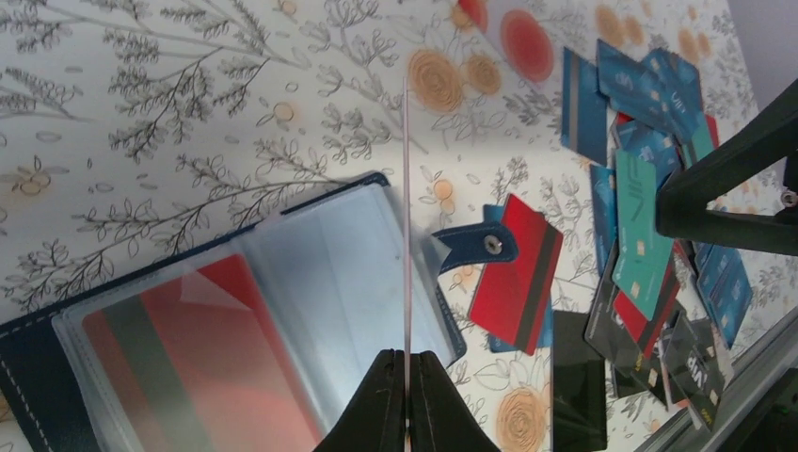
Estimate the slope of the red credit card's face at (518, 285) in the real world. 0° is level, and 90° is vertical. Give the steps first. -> Normal (right, down, forward): [0.49, -0.16, -0.86]
Up: [0.50, -0.16, -0.85]
Result: 1°
